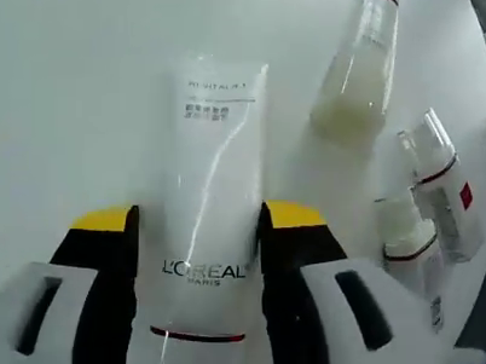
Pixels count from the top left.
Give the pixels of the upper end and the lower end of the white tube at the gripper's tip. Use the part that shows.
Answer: 226,59 and 199,339
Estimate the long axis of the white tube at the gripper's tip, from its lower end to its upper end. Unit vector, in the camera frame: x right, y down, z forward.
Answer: x=0.06, y=-1.00, z=0.06
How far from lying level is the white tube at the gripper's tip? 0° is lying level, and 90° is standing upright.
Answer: 6 degrees.
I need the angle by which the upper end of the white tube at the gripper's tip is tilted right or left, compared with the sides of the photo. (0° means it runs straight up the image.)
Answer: Right by 6 degrees.
